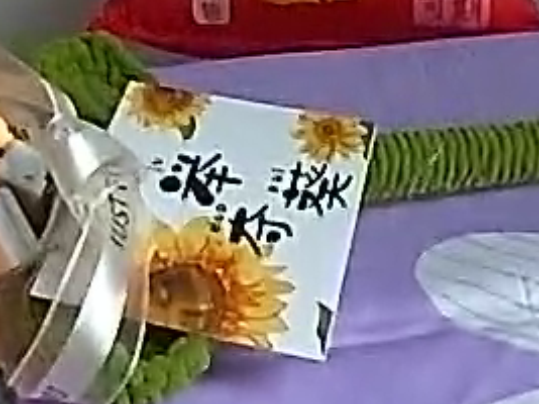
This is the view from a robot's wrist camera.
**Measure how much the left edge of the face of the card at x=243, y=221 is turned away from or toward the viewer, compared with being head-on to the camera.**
Toward the viewer by 5 degrees

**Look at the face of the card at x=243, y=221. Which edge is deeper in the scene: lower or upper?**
The upper edge

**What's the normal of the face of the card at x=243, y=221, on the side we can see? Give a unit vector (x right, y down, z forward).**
(0.08, -0.73, -0.68)

